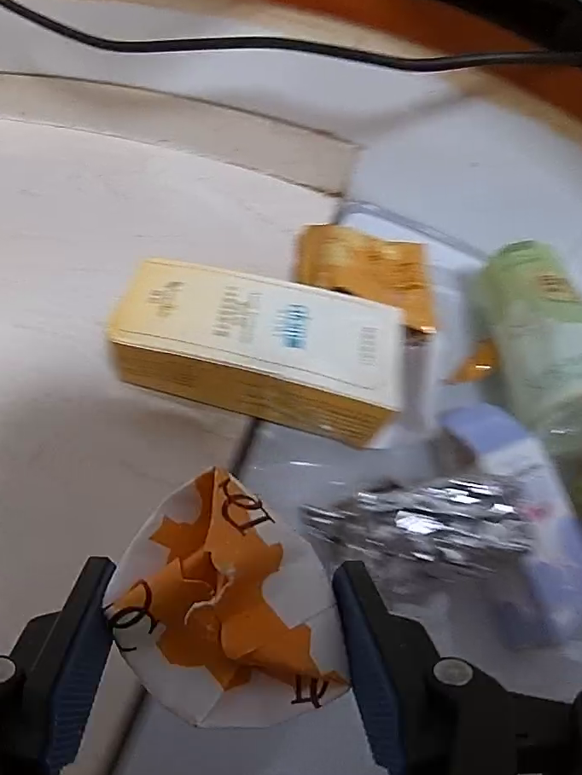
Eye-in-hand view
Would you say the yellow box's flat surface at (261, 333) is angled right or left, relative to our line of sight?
Right.
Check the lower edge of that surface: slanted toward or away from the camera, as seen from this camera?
Toward the camera.
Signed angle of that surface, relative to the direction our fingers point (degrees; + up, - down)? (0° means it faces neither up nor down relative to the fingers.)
42
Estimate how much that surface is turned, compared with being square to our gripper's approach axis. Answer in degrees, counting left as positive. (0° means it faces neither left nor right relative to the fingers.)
-10
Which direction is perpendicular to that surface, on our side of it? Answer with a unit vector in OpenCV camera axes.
x=0.24, y=-0.52, z=-0.82
